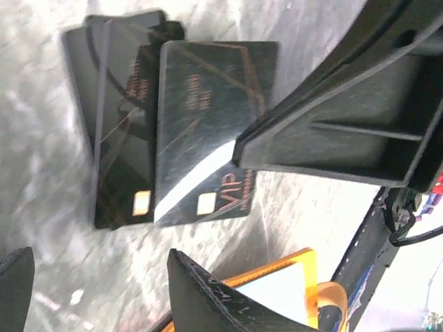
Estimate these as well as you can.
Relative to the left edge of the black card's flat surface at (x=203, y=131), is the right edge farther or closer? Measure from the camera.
Farther

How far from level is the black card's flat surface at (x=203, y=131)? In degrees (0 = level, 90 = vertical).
19°

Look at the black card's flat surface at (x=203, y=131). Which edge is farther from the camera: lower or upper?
The lower edge

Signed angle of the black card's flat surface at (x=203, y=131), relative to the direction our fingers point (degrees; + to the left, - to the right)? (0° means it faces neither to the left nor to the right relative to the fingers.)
-21

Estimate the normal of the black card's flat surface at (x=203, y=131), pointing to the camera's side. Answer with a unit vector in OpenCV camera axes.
[0.55, 0.27, -0.79]

